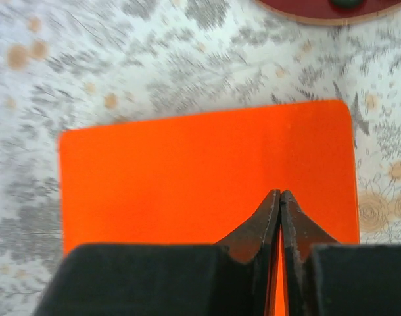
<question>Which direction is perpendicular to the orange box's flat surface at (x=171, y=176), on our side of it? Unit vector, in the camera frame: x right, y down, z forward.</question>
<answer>(-0.47, 0.00, -0.88)</answer>
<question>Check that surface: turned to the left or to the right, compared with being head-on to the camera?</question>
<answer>left</answer>
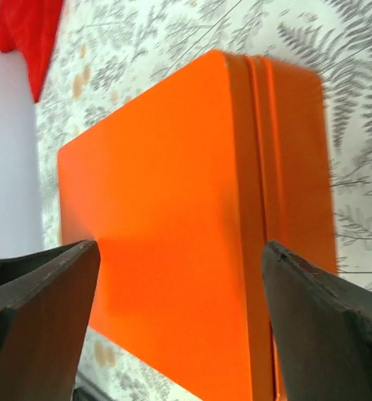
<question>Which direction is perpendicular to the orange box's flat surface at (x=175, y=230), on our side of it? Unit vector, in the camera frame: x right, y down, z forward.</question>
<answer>(-0.81, 0.03, -0.58)</answer>
